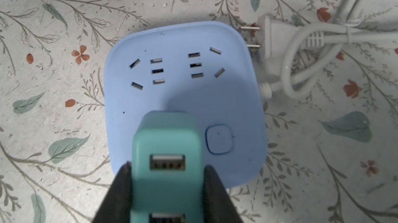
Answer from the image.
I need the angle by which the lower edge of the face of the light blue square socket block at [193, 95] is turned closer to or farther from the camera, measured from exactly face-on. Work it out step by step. Normal (right, down, forward): x=0.06, y=0.00, z=-1.00
Result: closer by 4°
